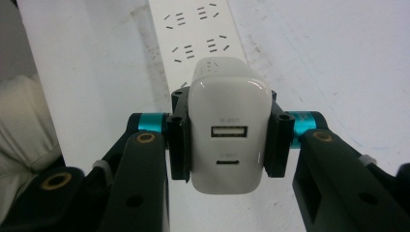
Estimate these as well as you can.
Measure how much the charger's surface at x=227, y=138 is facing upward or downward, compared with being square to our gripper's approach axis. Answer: down by 7 degrees
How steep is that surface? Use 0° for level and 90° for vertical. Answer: 36 degrees
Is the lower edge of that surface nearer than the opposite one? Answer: no
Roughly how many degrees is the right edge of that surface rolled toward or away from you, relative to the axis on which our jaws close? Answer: toward by 5 degrees
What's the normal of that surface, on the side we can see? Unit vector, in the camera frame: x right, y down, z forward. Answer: (-0.08, 0.42, -0.90)
